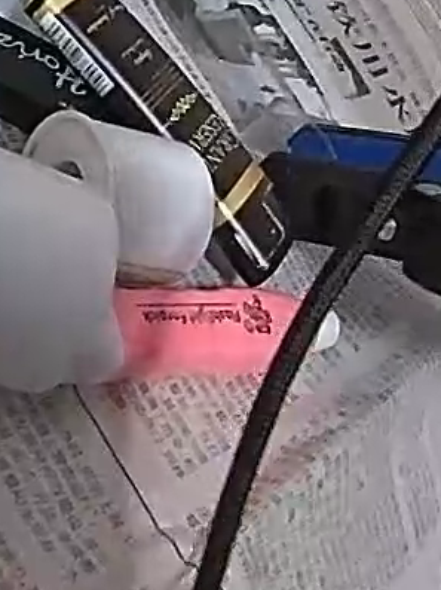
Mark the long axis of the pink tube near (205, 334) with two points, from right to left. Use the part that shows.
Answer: (298, 332) and (111, 335)
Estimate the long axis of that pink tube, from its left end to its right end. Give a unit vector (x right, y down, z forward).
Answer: (0.68, 0.02, 0.73)
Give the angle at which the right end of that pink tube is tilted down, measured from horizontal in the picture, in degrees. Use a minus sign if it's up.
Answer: -1
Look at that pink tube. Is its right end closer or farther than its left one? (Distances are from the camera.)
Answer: Farther
